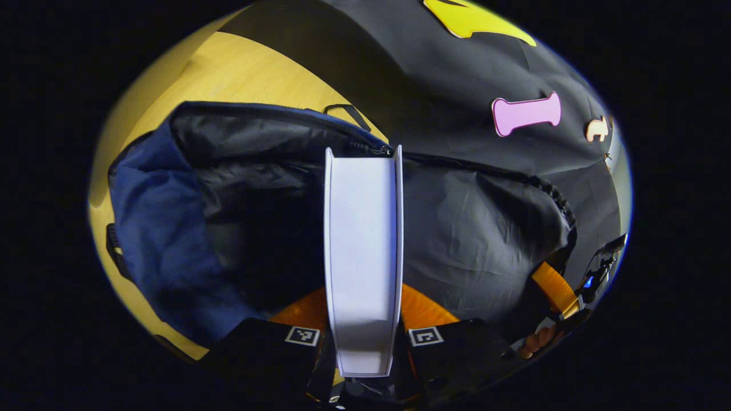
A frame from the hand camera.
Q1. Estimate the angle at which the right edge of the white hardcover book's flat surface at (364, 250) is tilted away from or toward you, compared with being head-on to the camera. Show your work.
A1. Normal (right, down, forward): (0.01, -0.14, -0.99)
Result: 0°

